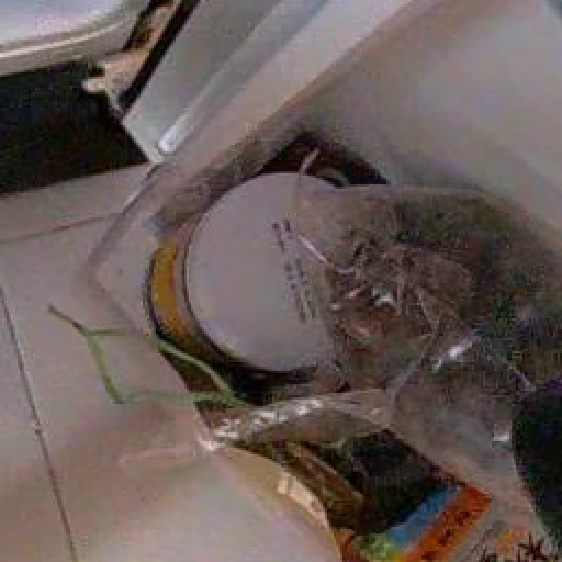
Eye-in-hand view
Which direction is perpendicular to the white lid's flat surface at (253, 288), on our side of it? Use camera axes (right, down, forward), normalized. (-0.12, -0.05, -0.99)
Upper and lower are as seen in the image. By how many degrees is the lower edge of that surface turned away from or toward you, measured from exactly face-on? 3° toward me.
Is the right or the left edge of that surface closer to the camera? The right edge.
